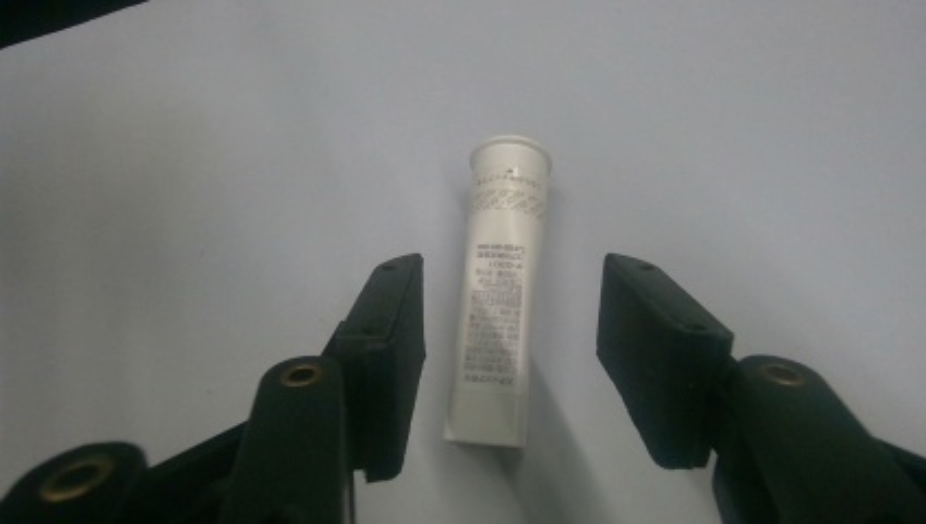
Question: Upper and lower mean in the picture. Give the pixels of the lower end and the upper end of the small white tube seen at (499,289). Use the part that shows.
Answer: (480,445) and (516,137)

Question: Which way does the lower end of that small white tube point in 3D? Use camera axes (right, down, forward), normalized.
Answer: x=-0.14, y=0.90, z=-0.42

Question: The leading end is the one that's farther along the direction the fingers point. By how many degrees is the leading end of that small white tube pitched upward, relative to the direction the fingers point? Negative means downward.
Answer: 47

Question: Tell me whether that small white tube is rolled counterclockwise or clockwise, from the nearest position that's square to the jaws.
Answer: CW

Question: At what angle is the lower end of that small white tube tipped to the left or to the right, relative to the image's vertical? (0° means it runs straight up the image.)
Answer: left by 7 degrees

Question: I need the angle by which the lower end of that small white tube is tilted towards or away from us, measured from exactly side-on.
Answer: towards by 24 degrees

